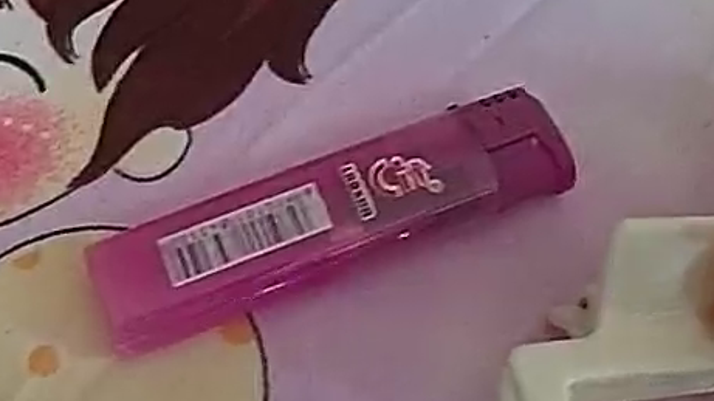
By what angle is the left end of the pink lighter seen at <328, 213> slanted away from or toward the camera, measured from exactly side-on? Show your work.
Ends: left <98, 305>; right <561, 123>
Axis, right to left (right, down, forward): x=-0.91, y=0.35, z=-0.22
Result: toward by 11 degrees
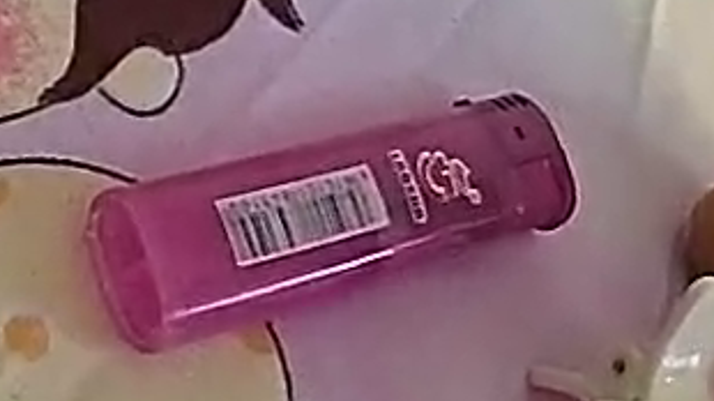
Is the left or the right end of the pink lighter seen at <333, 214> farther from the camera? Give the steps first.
Ends: right <566, 140>; left <96, 283>
Axis, left to right (right, down, forward): x=0.69, y=-0.19, z=0.70
Result: right
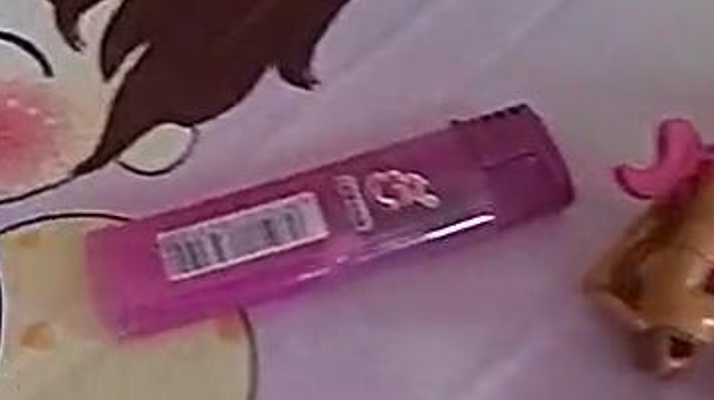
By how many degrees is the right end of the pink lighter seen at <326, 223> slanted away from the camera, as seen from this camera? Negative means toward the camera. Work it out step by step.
Ends: right <561, 142>; left <90, 296>
Axis, left to right (right, down, forward): x=0.93, y=-0.32, z=0.16
Result: 8
